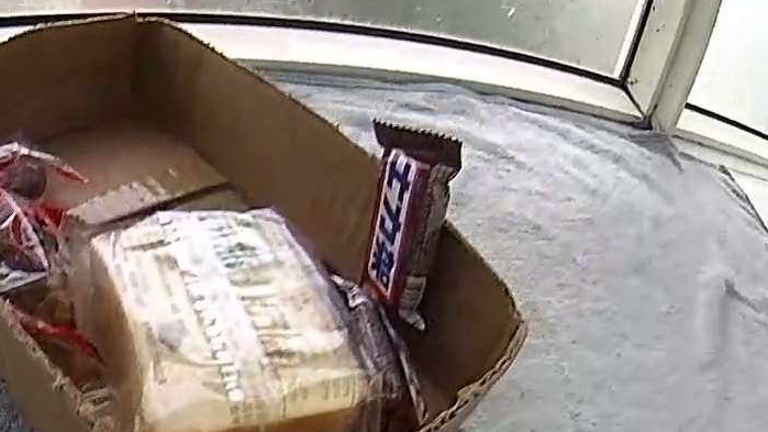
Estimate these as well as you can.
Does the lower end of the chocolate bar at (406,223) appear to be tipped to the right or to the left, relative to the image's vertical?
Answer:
To the left
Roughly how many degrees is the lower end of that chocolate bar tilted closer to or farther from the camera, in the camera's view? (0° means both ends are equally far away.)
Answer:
Farther from the camera by 11°
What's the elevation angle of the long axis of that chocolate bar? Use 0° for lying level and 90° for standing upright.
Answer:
65°
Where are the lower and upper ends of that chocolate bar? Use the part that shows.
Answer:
(383,317) and (423,128)
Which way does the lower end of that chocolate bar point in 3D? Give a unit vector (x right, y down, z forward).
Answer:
x=-0.24, y=0.95, z=0.18
